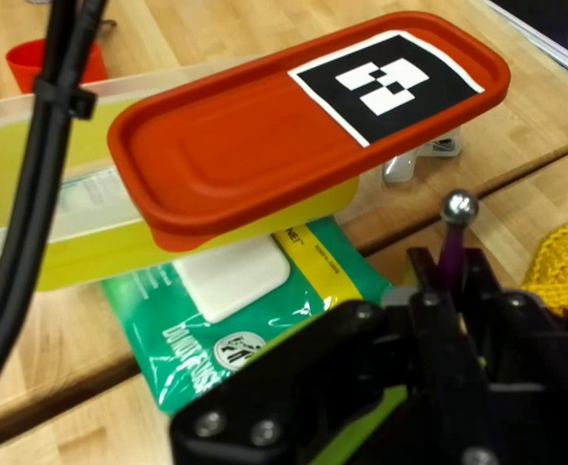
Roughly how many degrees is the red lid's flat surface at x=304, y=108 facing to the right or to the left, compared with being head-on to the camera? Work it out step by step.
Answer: Normal (right, down, forward): [-0.13, -0.63, -0.77]
Result: 8 degrees to the left.
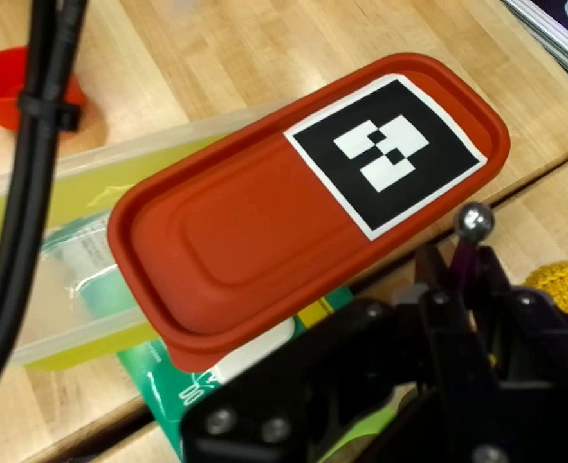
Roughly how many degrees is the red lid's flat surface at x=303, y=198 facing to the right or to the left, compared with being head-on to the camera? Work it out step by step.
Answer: Normal (right, down, forward): [-0.13, -0.47, -0.87]
Result: 6 degrees to the left.
